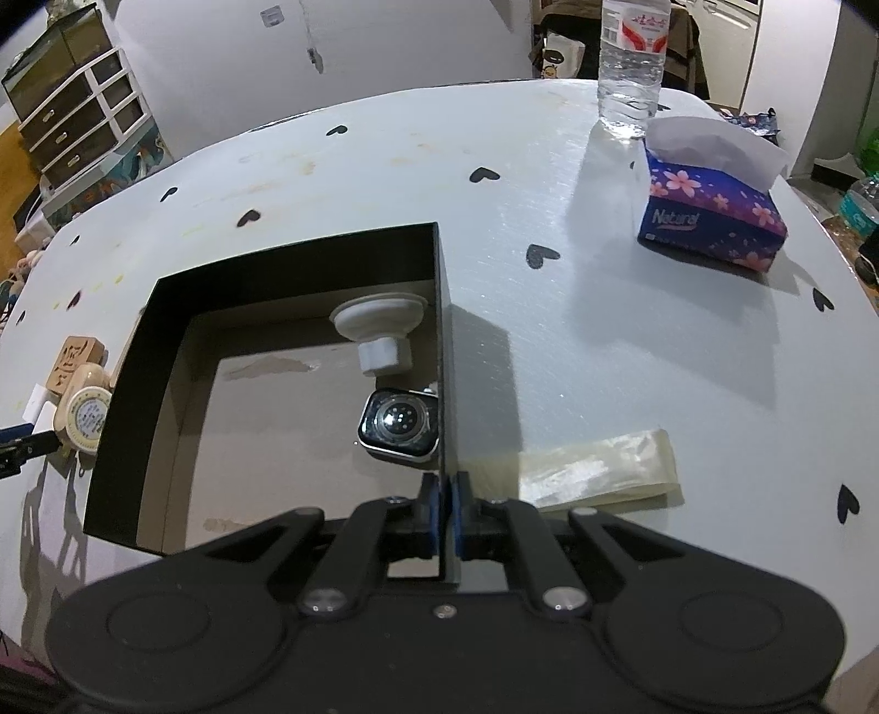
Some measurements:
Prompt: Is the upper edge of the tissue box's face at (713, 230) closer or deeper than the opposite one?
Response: Closer

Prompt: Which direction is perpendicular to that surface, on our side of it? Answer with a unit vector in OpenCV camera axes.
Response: x=-0.30, y=0.81, z=-0.50

